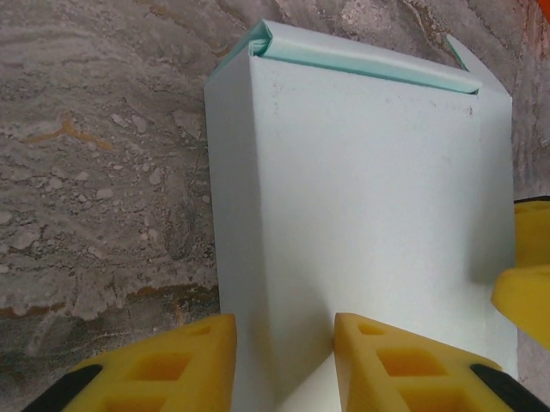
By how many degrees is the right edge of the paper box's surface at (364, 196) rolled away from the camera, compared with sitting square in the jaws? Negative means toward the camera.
32
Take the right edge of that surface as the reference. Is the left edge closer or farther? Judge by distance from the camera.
Closer.
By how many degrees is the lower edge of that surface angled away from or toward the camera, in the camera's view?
1° toward.
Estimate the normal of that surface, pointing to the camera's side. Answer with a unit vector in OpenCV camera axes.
[0.51, 0.01, -0.86]
